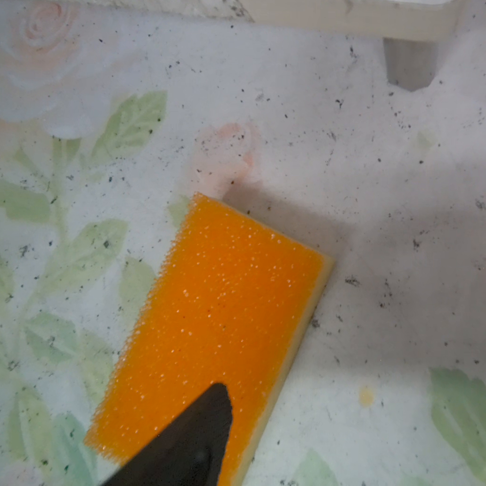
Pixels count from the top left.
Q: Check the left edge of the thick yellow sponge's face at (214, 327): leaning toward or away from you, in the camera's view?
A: Away from me.
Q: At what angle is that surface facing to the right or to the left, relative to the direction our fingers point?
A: To the left by 8°.
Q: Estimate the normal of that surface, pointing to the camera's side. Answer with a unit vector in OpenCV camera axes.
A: (-0.47, -0.01, -0.88)
